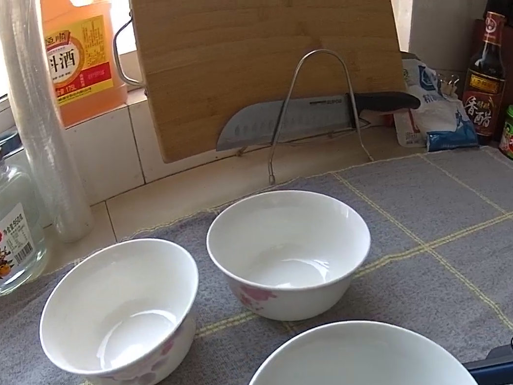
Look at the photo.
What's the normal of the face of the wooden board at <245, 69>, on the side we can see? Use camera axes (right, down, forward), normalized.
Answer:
[0.45, 0.10, -0.89]
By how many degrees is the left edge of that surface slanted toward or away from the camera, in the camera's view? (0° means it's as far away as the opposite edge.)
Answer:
26 degrees toward the camera.
